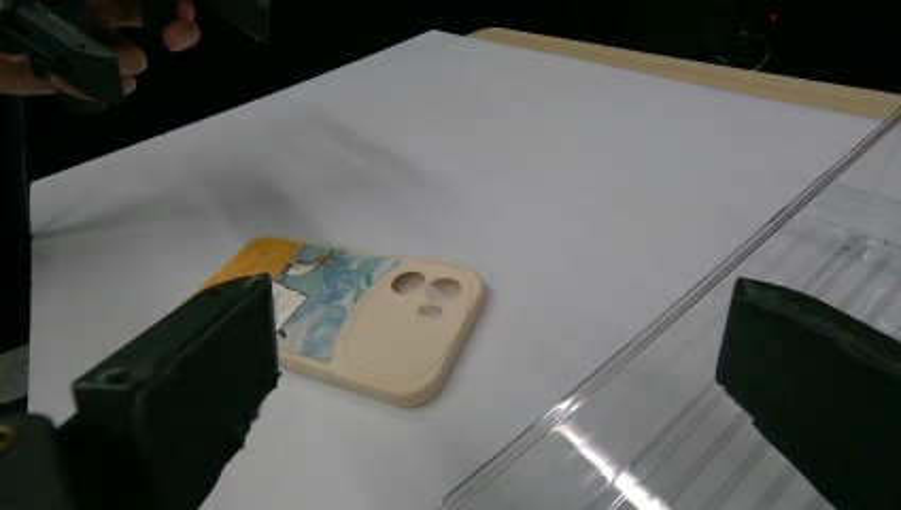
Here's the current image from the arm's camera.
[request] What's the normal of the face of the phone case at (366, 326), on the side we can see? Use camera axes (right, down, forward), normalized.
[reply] (-0.13, -0.74, -0.67)
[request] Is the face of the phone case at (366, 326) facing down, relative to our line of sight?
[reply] nope
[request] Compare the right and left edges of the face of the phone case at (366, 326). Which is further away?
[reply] left
